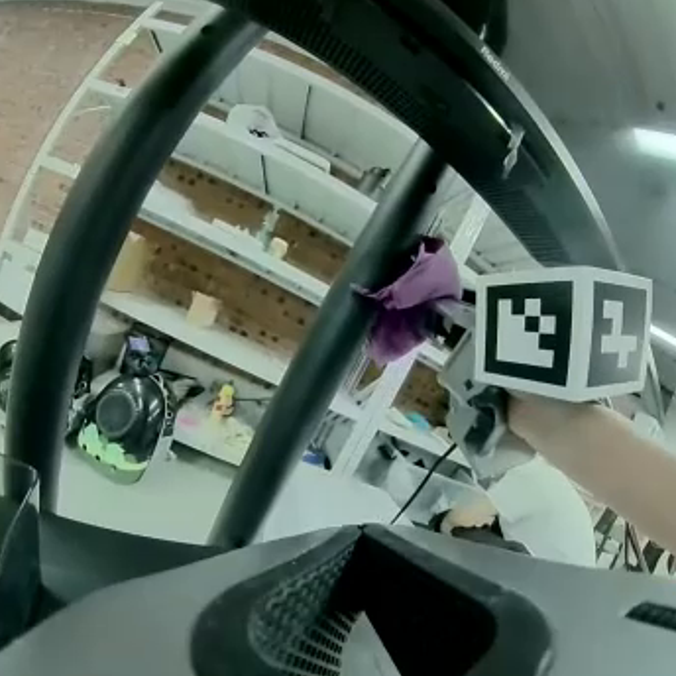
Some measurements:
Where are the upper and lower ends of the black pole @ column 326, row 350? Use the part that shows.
column 435, row 150 and column 228, row 551
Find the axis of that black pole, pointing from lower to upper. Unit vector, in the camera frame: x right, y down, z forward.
(0.46, -0.89, -0.01)
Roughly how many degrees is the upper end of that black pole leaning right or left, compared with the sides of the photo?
27 deg right
